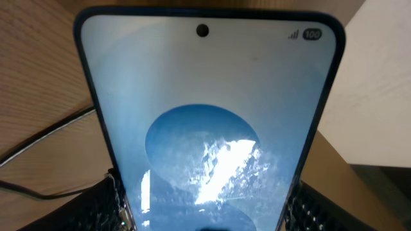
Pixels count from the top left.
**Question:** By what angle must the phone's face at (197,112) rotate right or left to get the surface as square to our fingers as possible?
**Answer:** turn it right by 3 degrees

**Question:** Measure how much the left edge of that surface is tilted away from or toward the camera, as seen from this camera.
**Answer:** away from the camera by 6 degrees

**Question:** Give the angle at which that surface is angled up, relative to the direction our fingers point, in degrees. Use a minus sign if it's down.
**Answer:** 2

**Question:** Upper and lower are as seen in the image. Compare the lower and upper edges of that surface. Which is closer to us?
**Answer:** the upper edge

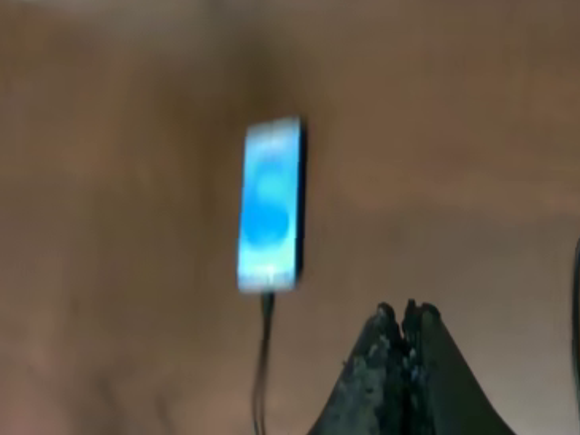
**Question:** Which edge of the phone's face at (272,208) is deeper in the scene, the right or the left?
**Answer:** the left edge

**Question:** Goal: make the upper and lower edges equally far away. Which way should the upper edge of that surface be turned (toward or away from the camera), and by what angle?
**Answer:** turn it toward the camera by 13 degrees

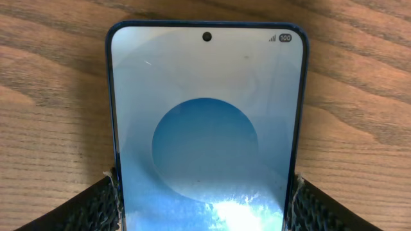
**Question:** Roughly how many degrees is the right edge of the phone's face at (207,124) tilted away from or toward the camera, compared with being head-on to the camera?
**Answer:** away from the camera by 3 degrees

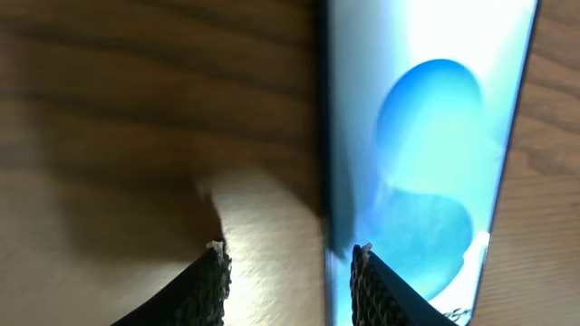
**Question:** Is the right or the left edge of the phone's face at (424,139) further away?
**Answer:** the right edge

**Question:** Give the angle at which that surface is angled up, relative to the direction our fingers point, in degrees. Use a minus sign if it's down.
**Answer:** 7

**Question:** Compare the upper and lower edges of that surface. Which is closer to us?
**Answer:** the upper edge

